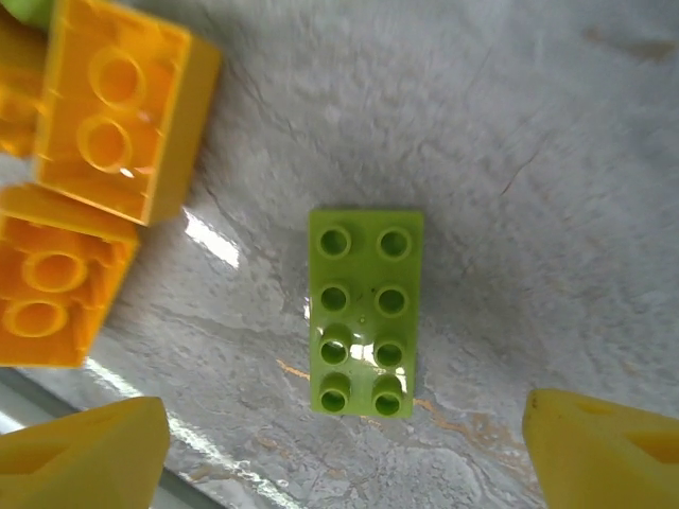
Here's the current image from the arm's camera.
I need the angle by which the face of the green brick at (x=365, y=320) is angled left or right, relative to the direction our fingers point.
Left by 6 degrees
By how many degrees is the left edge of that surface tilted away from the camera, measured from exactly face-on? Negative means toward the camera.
3
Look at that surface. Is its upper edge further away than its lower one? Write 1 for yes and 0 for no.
0
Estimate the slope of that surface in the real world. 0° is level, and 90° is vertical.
0 degrees
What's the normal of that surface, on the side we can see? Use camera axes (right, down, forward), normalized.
[-0.11, 0.24, -0.96]
